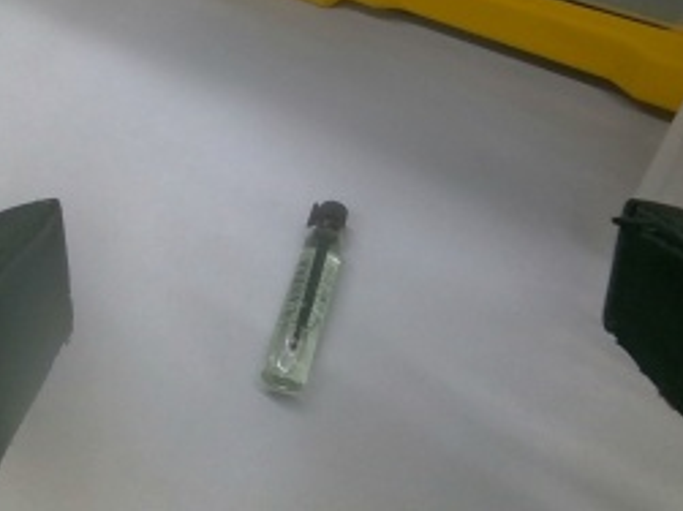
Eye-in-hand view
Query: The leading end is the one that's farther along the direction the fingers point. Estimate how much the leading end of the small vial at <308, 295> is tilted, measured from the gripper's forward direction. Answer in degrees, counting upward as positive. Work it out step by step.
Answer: Ends: upper <336, 202>; lower <278, 392>
Axis, lower to upper (right, down, forward): (0.23, -0.80, 0.55)
Fingers: (-0.10, -0.42, 0.90)
Result: 32
